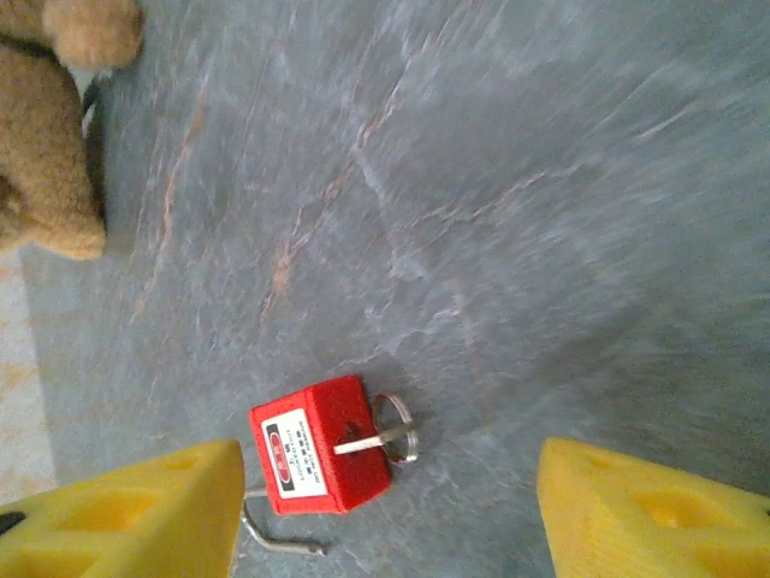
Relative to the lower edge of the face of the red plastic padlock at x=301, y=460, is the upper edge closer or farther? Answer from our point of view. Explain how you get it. Normal (right, down, forward): (-0.71, 0.08, -0.70)
Result: closer
